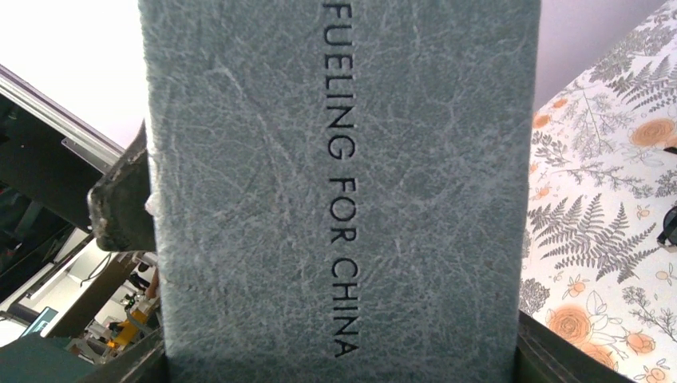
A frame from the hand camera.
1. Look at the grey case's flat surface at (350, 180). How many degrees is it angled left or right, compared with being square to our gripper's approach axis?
Right by 3 degrees
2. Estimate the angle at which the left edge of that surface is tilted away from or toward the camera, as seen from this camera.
Toward the camera by 2 degrees
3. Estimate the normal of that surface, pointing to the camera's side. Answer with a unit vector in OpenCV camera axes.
[0.01, 0.15, -0.99]
